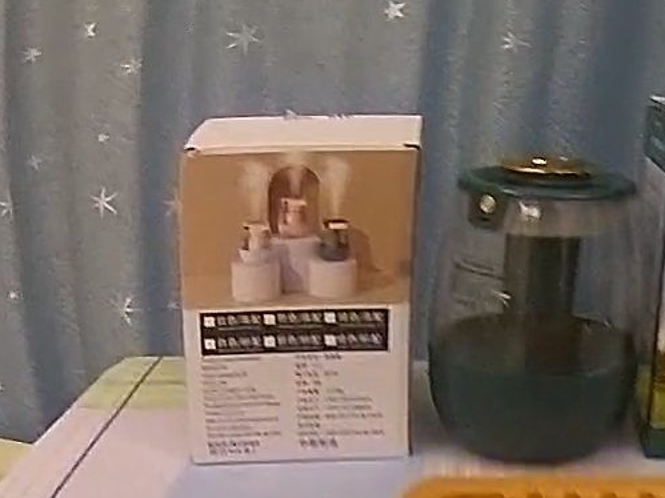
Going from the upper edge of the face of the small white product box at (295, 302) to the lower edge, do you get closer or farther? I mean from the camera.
farther
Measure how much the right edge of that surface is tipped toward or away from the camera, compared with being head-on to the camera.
7 deg toward
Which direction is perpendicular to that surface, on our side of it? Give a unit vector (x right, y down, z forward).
[-0.10, 0.21, -0.97]
